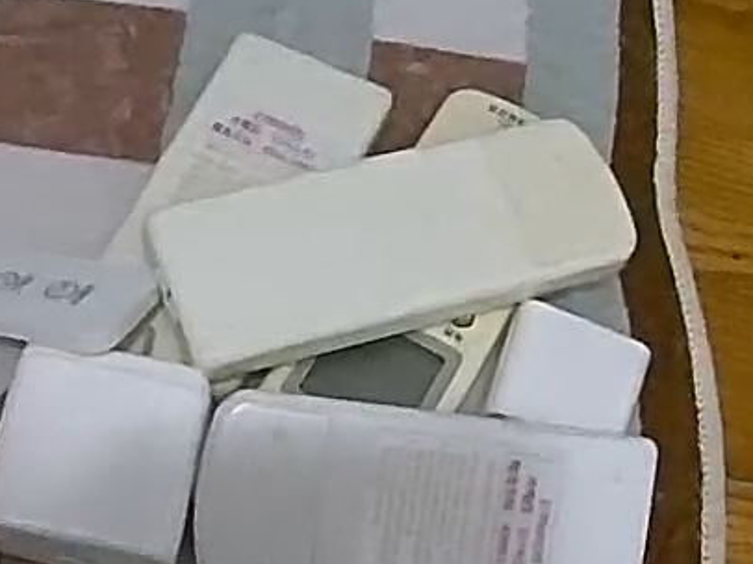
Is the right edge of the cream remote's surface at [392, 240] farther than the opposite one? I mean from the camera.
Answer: Yes
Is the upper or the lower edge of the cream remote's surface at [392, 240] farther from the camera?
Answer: The upper edge
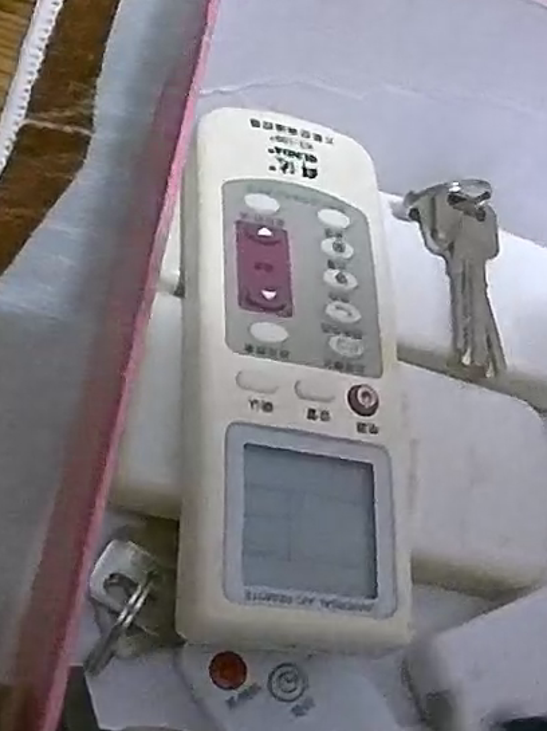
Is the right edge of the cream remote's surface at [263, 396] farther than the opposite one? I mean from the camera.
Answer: Yes
